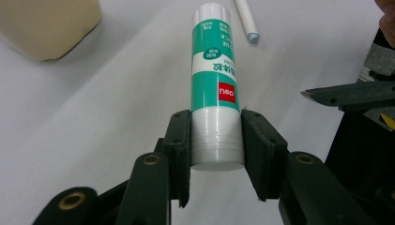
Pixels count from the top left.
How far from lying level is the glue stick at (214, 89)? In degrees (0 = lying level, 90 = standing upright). 3 deg
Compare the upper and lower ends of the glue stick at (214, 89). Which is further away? The upper end
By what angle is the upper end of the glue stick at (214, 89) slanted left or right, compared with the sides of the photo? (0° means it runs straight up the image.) 1 deg left
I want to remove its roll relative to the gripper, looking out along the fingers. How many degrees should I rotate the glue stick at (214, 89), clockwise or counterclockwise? 0 deg
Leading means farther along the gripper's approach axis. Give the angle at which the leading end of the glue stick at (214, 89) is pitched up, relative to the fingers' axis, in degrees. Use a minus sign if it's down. 48
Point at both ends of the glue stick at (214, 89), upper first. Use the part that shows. (212, 2) and (215, 170)
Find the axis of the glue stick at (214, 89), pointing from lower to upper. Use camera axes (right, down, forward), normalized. [0.01, -0.92, 0.39]
